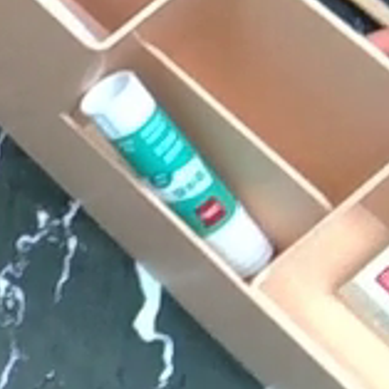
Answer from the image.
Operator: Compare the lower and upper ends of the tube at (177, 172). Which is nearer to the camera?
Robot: upper
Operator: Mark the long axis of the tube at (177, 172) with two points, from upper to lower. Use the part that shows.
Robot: (97, 82) and (262, 267)
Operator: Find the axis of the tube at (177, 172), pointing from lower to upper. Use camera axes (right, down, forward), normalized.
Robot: x=-0.55, y=-0.67, z=-0.50
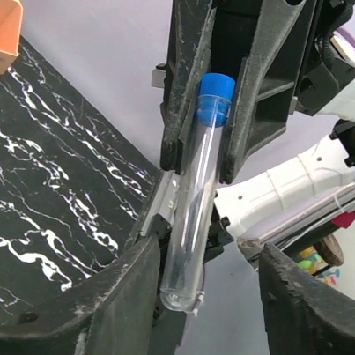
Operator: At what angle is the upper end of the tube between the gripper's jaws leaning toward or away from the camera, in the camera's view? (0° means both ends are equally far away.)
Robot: 6 degrees away
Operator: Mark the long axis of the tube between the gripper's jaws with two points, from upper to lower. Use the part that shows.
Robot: (218, 74) and (176, 310)
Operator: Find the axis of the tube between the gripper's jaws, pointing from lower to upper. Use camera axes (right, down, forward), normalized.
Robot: x=0.18, y=-0.98, z=0.12
